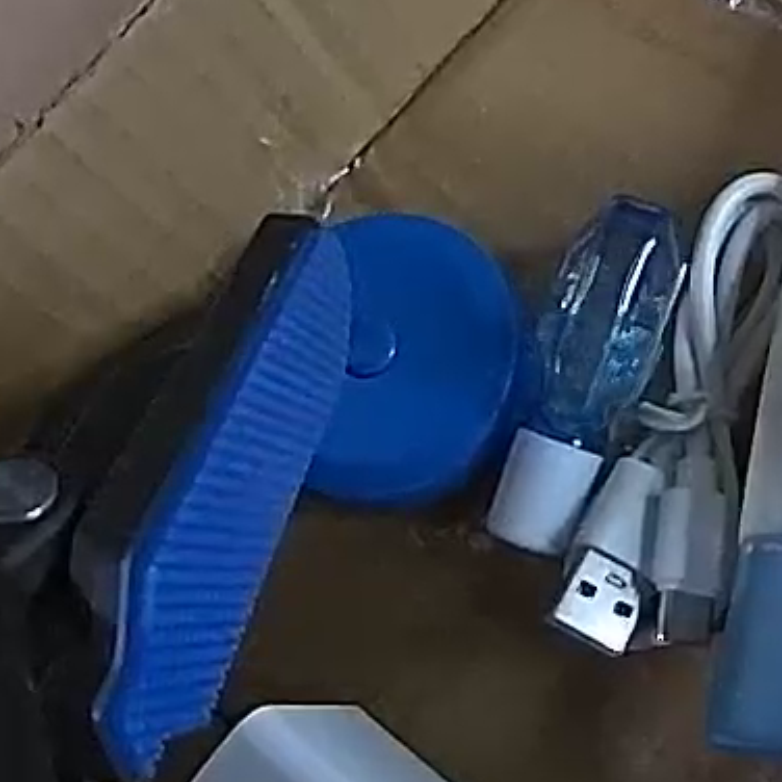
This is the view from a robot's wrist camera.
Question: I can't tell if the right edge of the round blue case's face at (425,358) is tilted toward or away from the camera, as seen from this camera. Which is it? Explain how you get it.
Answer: Normal (right, down, forward): x=-0.36, y=-0.29, z=-0.89
Result: toward

